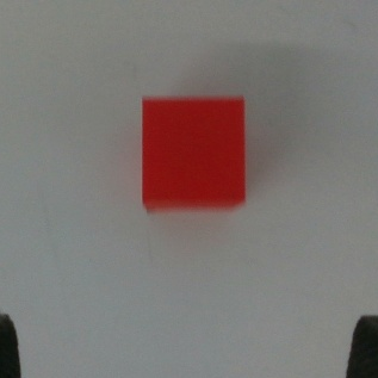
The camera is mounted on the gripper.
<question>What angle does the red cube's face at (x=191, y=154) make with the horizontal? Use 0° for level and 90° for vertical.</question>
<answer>5 degrees.</answer>
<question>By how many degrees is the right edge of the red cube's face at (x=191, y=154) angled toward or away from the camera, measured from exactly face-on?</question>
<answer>Away from the camera by 3 degrees.</answer>
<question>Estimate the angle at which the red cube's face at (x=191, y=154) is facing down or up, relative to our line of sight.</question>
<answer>Up by 6 degrees.</answer>
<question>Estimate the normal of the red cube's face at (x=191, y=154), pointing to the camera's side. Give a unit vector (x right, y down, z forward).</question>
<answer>(0.05, -0.05, -1.00)</answer>
